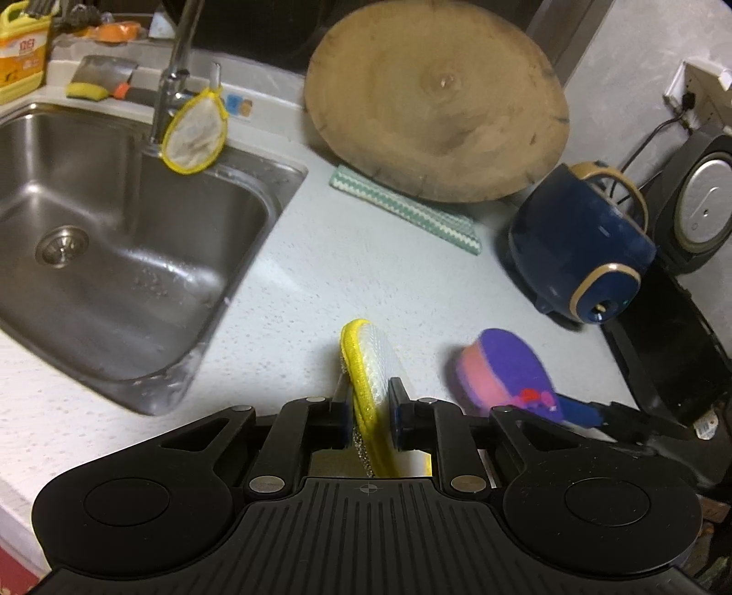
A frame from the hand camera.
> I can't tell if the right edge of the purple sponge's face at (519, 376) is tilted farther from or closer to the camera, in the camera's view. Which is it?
farther from the camera
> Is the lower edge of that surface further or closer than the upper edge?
closer
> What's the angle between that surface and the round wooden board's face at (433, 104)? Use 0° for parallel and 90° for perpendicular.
71 degrees
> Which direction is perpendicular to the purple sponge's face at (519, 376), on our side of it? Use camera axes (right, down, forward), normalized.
(0.37, -0.66, -0.65)
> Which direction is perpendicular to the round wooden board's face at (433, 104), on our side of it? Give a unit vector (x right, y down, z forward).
(-0.08, 0.38, -0.92)
